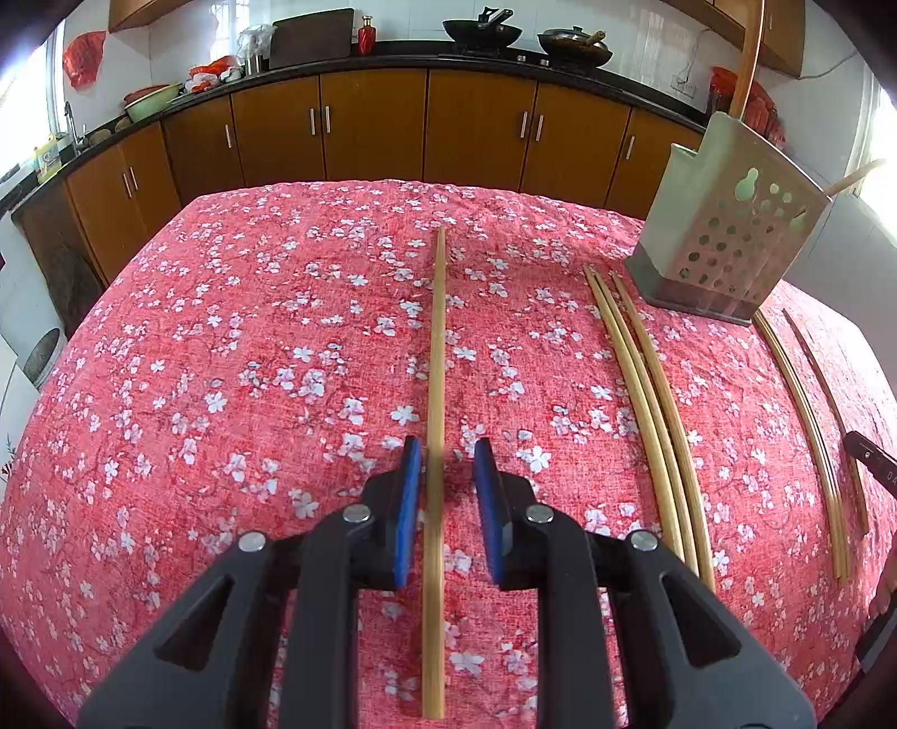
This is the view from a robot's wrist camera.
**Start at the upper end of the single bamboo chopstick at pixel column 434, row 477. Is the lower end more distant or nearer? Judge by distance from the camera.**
Nearer

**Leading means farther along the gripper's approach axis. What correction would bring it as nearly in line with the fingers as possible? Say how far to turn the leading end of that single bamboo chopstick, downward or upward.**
Turn it down by 36°

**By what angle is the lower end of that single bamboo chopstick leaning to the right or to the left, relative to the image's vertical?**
Left by 1°

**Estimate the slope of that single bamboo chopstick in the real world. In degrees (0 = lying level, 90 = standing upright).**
1°

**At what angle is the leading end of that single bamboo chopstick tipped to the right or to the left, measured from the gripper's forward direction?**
0°

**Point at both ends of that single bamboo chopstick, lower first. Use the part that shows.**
column 432, row 720 and column 441, row 226

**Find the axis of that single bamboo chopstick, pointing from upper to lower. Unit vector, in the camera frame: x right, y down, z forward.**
x=0.00, y=0.77, z=-0.63

